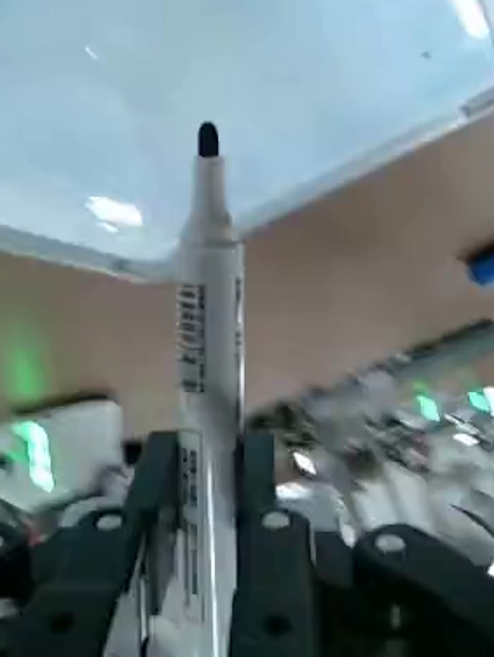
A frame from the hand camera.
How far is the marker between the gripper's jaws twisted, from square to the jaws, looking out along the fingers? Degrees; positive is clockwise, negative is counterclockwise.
1

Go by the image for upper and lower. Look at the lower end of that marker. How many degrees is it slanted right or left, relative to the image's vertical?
0 degrees

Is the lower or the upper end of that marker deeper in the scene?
The lower end

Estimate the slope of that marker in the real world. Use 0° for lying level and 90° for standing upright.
65 degrees

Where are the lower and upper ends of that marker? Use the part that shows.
(207, 654) and (211, 122)

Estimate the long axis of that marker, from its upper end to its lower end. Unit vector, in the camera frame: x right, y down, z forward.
(-0.01, 1.00, 0.09)

